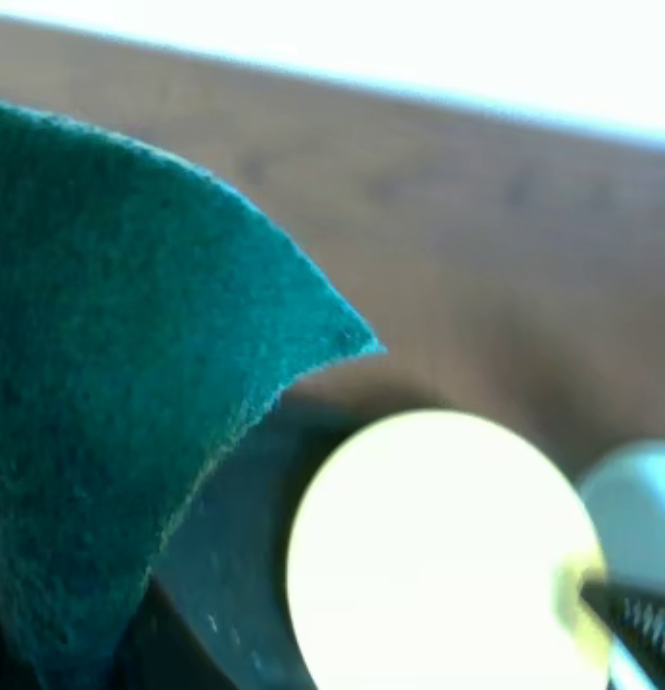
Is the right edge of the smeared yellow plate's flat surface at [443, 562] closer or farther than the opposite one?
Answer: farther
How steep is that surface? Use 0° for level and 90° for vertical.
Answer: 7°
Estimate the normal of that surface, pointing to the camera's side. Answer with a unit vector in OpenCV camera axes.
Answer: (0.50, -0.28, -0.82)
